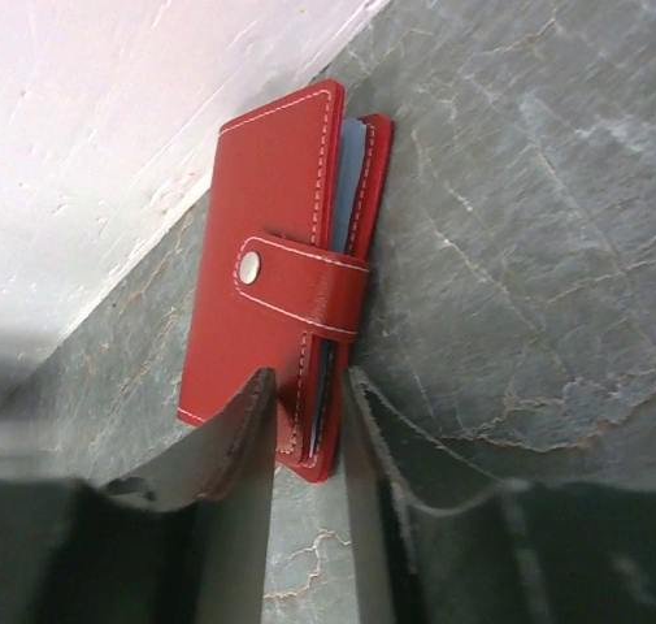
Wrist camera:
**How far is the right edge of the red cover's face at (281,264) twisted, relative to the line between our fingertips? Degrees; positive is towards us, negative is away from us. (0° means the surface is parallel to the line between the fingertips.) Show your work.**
Normal (right, down, forward): (-0.74, -0.09, -0.66)
Line between the fingertips: (1.00, 0.00, 0.02)
Result: 49

